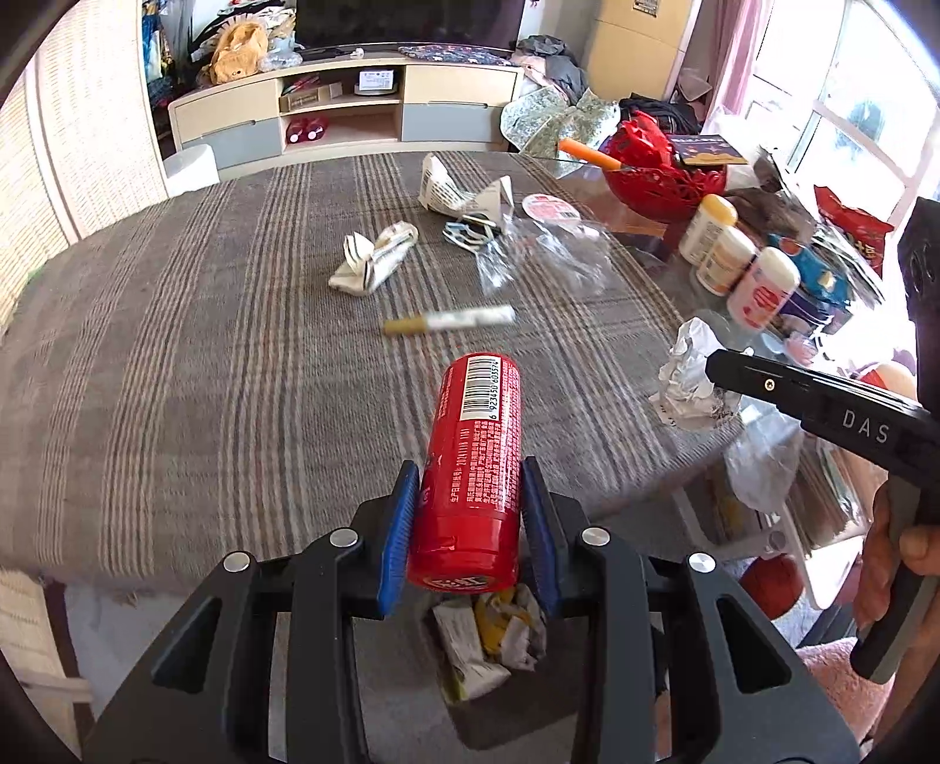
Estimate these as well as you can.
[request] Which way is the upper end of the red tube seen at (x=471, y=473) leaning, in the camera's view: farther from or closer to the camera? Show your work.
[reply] Ends: upper (x=483, y=353); lower (x=459, y=593)
Axis, lower to upper (right, down, forward): x=0.09, y=-0.70, z=0.71
Result: Farther
